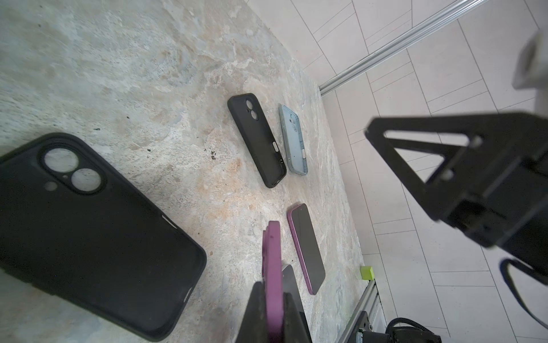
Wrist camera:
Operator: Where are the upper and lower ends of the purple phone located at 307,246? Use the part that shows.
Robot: 296,205 and 319,293
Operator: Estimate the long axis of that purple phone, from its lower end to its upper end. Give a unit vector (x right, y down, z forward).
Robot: [-0.28, -0.96, 0.10]
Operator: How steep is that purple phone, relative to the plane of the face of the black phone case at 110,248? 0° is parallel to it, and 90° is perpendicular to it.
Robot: 1°.
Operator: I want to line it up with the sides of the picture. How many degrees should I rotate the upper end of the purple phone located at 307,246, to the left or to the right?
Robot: Turn it right by 15°.
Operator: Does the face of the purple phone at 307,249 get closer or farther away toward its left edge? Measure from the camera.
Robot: Closer.
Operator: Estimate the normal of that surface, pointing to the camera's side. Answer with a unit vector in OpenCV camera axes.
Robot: [0.79, -0.28, -0.54]
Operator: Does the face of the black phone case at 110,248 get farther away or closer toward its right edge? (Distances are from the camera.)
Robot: Farther away.
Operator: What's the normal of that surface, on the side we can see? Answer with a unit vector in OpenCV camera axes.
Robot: [0.80, -0.29, -0.53]
